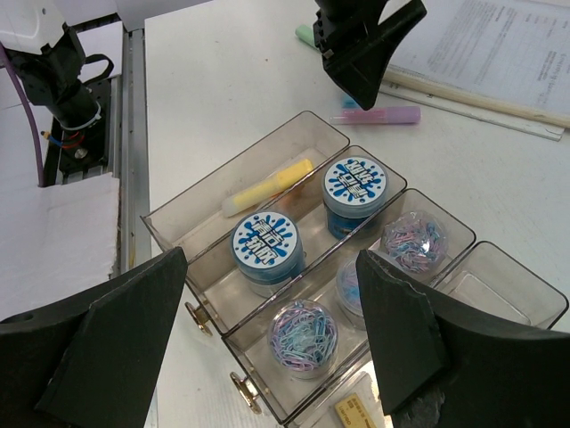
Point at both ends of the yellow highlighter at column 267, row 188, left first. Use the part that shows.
column 222, row 212 and column 312, row 164
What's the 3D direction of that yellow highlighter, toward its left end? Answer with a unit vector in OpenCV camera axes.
[-0.84, 0.41, 0.36]
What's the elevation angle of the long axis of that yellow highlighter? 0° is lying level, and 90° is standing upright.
23°.
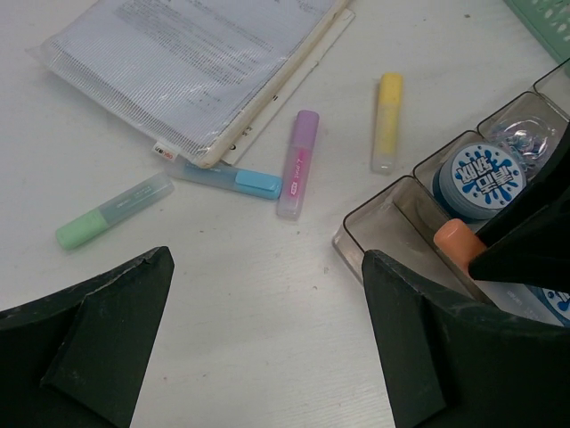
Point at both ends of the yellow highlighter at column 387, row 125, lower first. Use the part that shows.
column 382, row 174 and column 392, row 73
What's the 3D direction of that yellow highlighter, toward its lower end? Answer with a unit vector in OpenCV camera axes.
[-0.16, 0.96, -0.23]
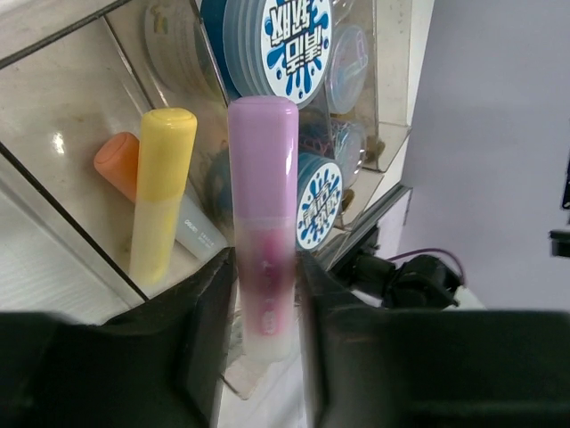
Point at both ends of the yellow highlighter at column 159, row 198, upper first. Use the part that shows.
column 172, row 106 and column 147, row 289
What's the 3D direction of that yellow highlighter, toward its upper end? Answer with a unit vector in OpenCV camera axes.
[0.31, -0.79, -0.53]
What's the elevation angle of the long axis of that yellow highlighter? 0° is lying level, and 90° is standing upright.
17°.
